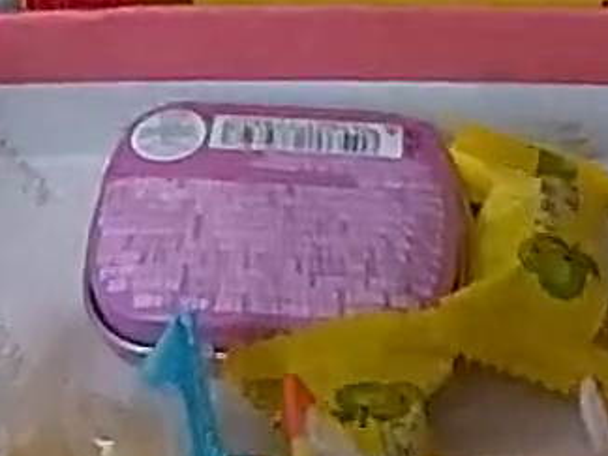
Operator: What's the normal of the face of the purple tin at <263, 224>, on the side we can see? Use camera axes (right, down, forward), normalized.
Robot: [0.00, -0.63, -0.78]
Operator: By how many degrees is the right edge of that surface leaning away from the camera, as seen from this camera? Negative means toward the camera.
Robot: -2
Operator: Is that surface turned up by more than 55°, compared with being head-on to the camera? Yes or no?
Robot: no
